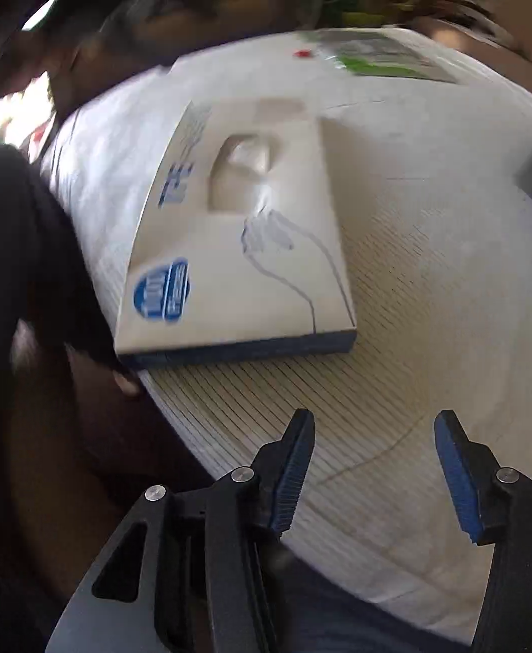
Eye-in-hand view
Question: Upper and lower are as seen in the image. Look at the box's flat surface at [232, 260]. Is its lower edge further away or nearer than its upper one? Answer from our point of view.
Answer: Nearer

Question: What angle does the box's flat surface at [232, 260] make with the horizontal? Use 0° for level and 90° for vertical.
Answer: 2 degrees

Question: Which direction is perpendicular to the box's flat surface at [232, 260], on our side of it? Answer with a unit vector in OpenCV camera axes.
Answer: x=-0.07, y=-0.42, z=-0.91

